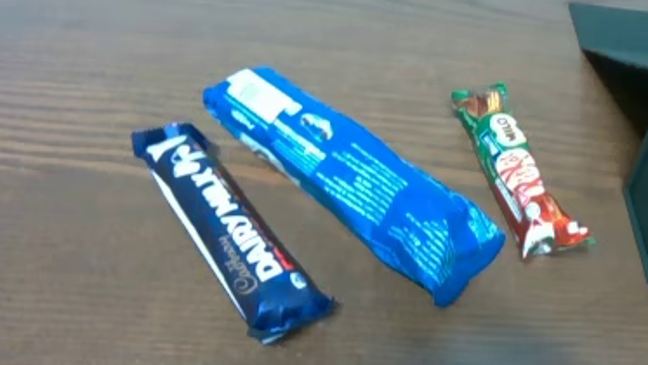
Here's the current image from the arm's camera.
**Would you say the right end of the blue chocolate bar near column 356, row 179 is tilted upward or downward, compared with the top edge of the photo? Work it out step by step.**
Ends: right column 481, row 275; left column 219, row 73
Result: downward

